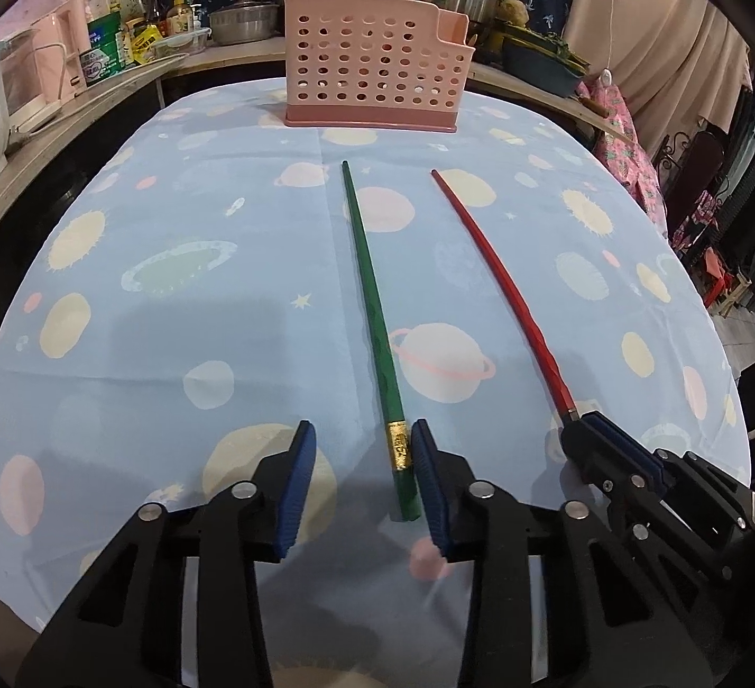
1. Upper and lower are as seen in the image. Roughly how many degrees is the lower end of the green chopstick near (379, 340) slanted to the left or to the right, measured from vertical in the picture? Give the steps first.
Ends: lower (411, 521); upper (343, 161)
Result: 11° to the right
